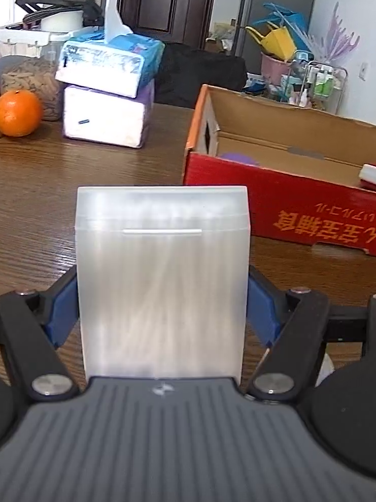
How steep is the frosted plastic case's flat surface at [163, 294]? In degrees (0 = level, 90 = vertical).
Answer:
52°
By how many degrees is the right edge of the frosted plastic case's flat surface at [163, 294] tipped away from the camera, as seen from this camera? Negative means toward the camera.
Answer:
3
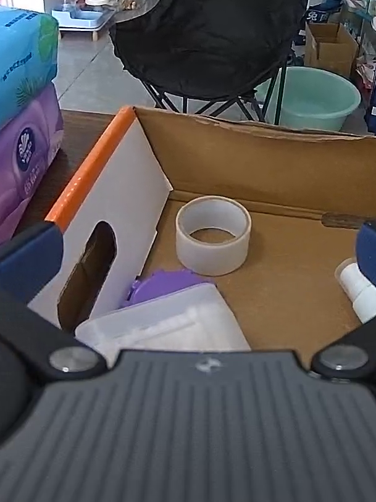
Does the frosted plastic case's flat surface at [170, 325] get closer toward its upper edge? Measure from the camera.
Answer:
No
